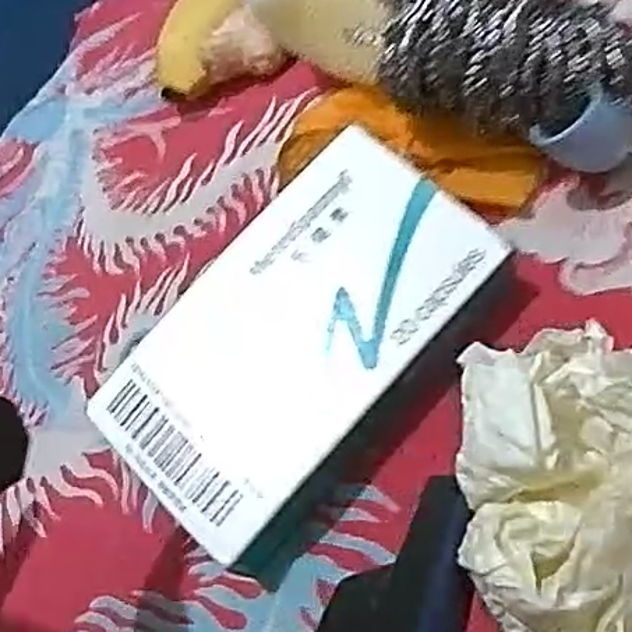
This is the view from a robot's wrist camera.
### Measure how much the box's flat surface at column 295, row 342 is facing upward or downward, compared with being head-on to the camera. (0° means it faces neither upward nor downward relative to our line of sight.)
Up by 18°

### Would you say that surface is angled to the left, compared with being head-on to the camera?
Yes

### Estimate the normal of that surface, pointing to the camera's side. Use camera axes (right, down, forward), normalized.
(-0.24, -0.33, -0.91)

